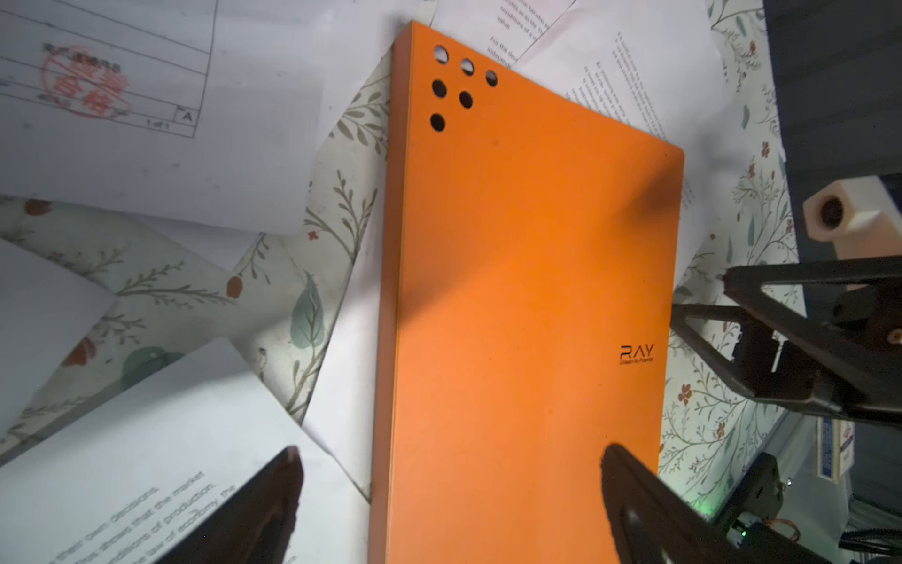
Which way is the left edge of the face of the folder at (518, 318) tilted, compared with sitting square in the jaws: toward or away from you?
Toward me.
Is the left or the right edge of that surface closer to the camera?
The left edge.
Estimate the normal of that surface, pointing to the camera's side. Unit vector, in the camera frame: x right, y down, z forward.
(0.47, 0.05, -0.88)
